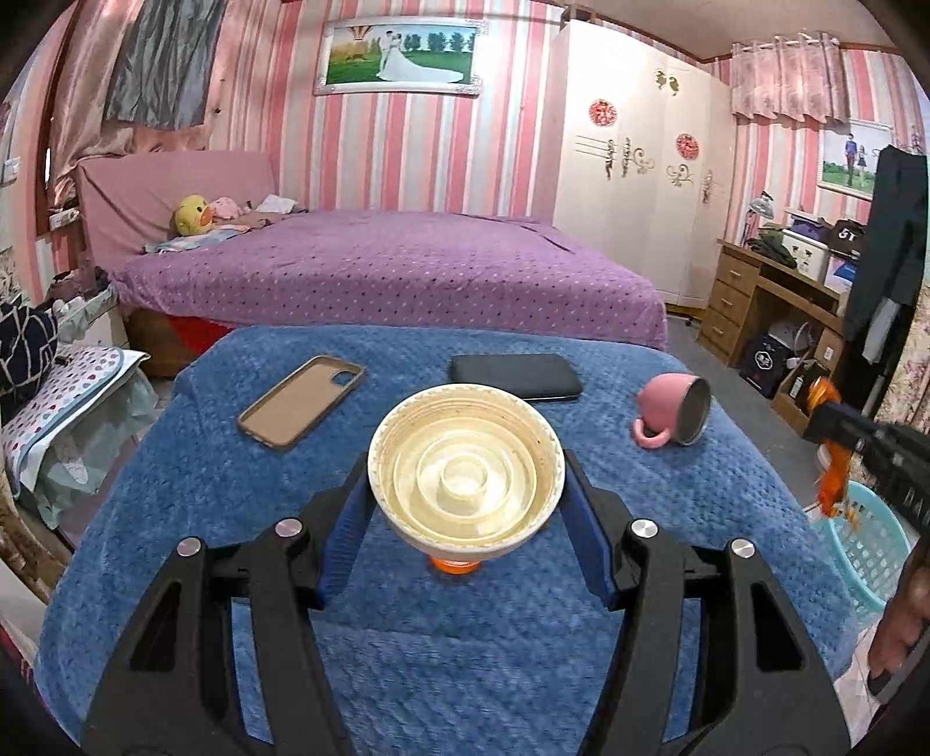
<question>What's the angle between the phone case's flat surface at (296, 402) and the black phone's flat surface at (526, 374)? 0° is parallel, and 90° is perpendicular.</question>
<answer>6 deg</answer>
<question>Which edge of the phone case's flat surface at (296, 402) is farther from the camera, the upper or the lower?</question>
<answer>upper</answer>
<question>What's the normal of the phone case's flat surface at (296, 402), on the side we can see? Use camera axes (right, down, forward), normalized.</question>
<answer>x=0.12, y=-0.83, z=-0.54</answer>
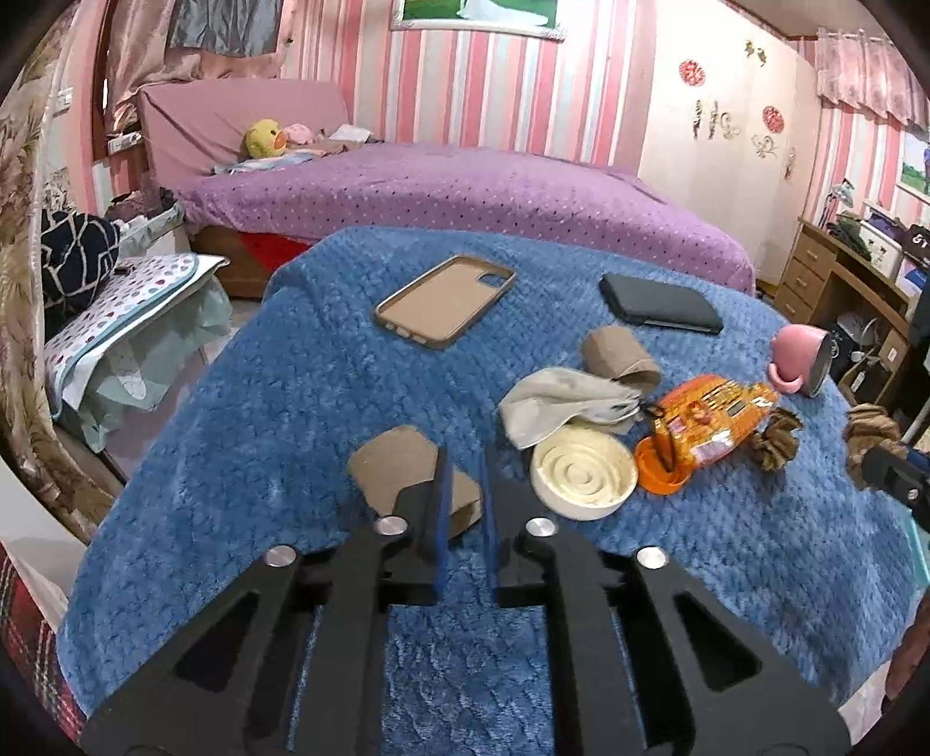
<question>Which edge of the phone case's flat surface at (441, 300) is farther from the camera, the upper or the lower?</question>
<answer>upper</answer>
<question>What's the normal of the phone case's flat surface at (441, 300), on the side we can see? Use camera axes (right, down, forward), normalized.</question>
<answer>x=0.08, y=-0.73, z=-0.68</answer>
